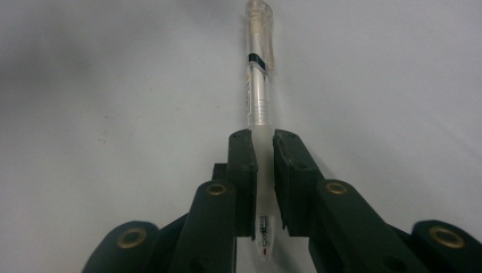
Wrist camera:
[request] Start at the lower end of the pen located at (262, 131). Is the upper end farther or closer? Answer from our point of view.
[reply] farther
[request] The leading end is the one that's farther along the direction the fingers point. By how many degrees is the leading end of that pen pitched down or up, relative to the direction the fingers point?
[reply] up by 51 degrees
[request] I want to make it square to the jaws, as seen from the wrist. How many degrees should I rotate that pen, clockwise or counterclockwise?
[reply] turn it clockwise by 1 degree
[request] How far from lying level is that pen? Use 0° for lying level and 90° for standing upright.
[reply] 2 degrees
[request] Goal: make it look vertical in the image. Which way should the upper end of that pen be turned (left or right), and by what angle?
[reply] turn it right by 3 degrees
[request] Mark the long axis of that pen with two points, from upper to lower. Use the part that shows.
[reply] (256, 0) and (268, 261)
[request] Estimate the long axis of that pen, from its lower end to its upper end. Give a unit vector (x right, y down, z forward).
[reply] x=-0.01, y=-0.93, z=0.36
